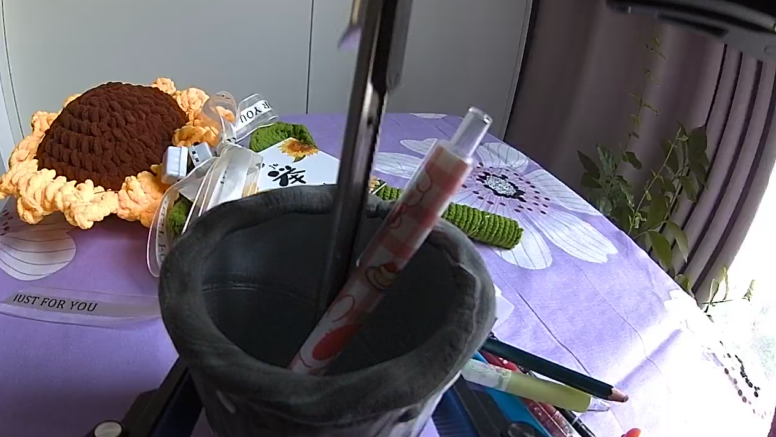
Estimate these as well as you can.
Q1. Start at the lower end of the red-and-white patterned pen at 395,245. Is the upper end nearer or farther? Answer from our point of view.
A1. nearer

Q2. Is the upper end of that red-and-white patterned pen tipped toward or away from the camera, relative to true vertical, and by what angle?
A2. away by 21 deg

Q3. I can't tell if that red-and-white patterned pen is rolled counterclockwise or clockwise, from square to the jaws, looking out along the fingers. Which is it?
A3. clockwise

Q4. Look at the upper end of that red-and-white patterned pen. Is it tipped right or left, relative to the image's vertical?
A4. right

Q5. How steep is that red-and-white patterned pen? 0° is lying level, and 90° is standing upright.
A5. 61 deg

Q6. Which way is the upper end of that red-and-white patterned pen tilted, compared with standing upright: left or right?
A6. right

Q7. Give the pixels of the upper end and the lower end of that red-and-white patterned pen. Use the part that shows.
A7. 482,111 and 301,376

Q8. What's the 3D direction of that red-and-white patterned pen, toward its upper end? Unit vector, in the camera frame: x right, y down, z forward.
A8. x=0.54, y=-0.82, z=-0.19

